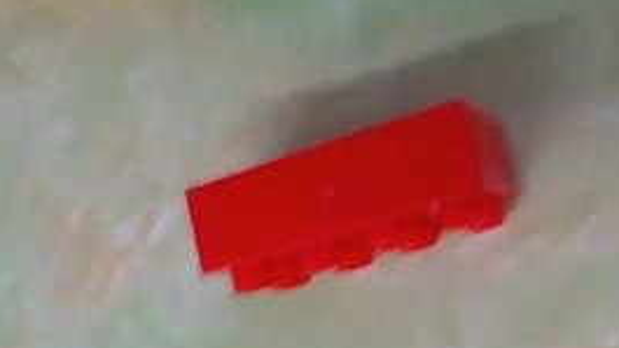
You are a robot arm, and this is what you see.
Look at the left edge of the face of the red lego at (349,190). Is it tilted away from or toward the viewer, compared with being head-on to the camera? away
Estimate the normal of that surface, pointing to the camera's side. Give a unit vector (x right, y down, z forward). x=-0.44, y=-0.12, z=-0.89
